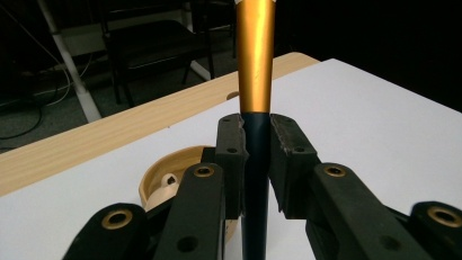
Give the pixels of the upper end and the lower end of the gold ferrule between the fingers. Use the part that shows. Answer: [257, 0] and [253, 112]
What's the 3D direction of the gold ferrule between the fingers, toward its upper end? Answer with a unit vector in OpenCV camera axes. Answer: (0.03, -1.00, -0.07)
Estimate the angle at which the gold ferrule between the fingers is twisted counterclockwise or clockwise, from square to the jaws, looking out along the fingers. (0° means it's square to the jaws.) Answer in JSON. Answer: {"direction": "CW", "degrees": 2}
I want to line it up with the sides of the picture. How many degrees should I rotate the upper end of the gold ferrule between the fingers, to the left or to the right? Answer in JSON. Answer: {"turn": "left", "degrees": 2}
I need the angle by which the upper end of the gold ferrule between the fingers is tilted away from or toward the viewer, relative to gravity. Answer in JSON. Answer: {"direction": "away", "degrees": 37}
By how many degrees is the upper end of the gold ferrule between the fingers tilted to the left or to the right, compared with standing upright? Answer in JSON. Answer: {"direction": "left", "degrees": 4}
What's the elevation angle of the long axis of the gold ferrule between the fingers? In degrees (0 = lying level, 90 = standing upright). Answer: 52 degrees
